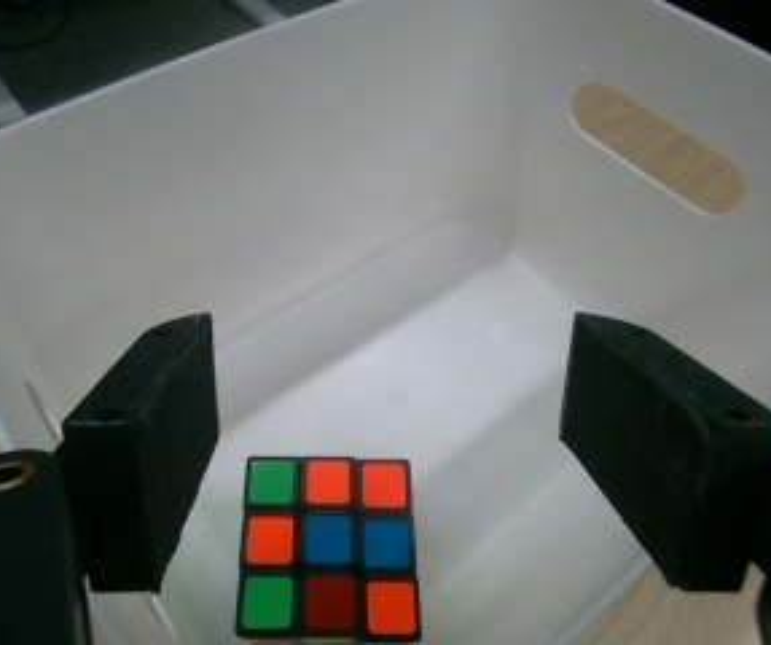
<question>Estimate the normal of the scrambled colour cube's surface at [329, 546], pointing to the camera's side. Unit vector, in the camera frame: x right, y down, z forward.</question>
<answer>(0.09, -0.53, -0.84)</answer>
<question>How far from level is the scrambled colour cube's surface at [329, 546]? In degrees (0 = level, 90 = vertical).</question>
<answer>2 degrees.</answer>
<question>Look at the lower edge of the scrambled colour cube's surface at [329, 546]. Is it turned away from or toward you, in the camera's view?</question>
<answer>Toward.</answer>
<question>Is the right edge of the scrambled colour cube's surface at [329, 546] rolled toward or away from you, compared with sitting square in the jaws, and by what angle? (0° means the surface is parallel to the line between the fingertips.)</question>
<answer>Away by 1 degree.</answer>
